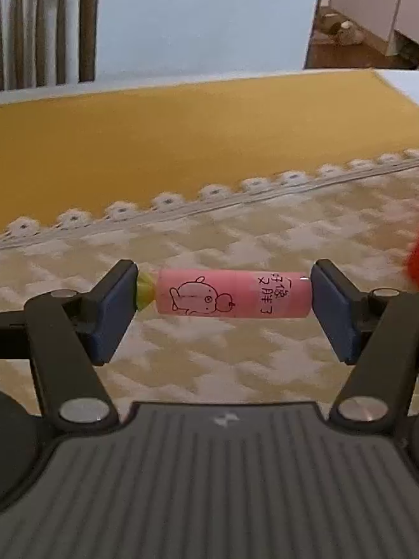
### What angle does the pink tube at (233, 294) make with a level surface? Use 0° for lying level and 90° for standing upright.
6 degrees

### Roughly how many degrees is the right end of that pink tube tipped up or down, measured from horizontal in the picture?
Down by 3 degrees

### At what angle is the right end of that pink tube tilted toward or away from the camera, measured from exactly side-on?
Toward the camera by 1 degree

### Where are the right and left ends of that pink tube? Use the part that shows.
(311, 297) and (155, 289)

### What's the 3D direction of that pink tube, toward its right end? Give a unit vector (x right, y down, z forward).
(1.00, 0.06, -0.06)

